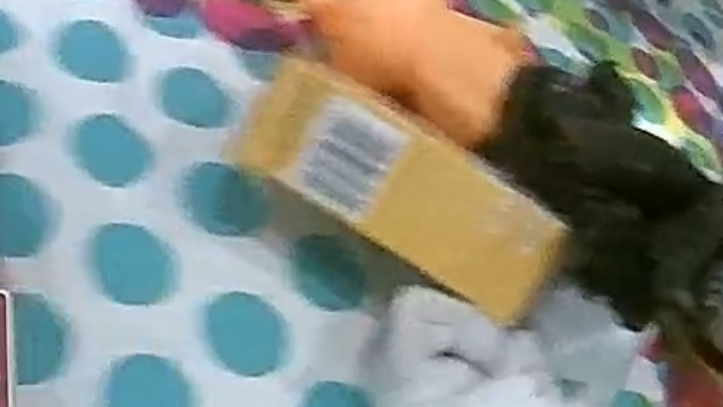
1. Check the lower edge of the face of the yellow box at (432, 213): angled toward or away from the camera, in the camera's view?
Away.
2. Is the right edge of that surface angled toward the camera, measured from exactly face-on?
Nope.
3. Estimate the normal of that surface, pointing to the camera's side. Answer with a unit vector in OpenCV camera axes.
x=0.07, y=0.19, z=-0.98
